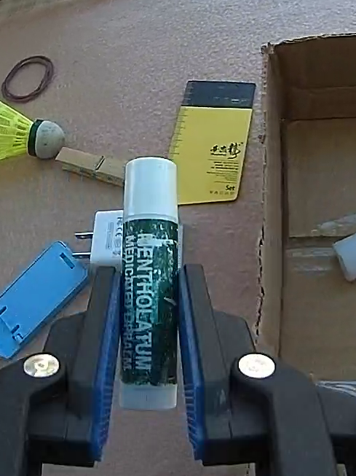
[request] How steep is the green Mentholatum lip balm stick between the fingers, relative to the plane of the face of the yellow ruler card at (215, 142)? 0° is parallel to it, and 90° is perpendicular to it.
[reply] 12 degrees
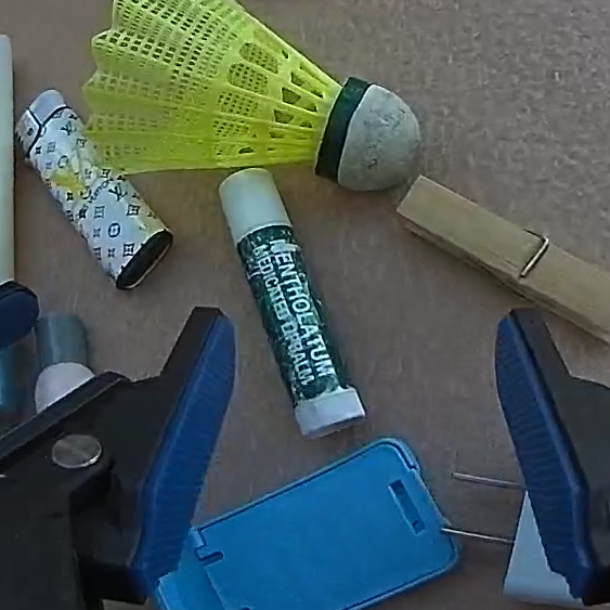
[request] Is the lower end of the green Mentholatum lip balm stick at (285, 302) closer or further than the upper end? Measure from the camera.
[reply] closer
